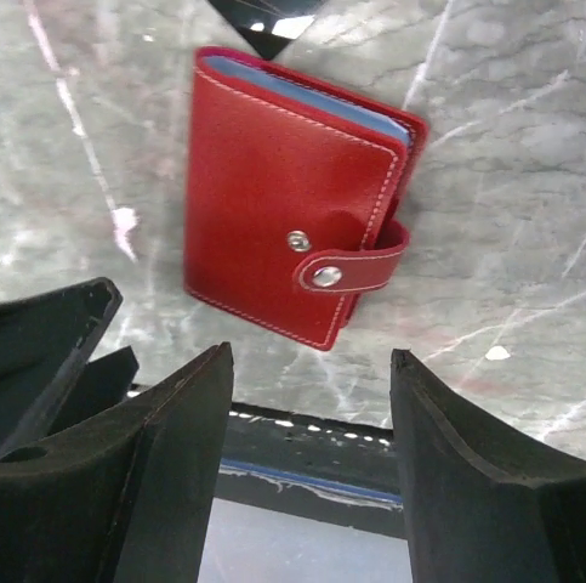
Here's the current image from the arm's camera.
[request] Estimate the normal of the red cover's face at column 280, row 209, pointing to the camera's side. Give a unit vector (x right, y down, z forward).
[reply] (-0.34, 0.66, -0.67)
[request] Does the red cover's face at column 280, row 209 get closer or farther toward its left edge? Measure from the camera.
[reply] Farther.
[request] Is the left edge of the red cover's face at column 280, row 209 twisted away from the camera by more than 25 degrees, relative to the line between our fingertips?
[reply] No.
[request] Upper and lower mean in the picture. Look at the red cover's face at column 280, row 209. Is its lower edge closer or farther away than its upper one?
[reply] Farther away.
